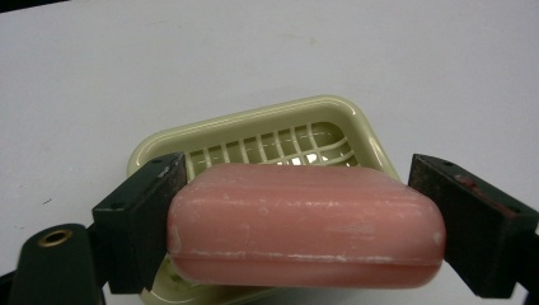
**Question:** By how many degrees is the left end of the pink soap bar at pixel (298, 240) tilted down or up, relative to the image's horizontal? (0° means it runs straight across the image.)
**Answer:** 1 degree up

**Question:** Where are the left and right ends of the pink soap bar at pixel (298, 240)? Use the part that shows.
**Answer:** (165, 237) and (446, 243)

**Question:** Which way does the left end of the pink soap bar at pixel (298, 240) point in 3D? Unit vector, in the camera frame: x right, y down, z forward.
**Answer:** [-1.00, -0.03, -0.02]

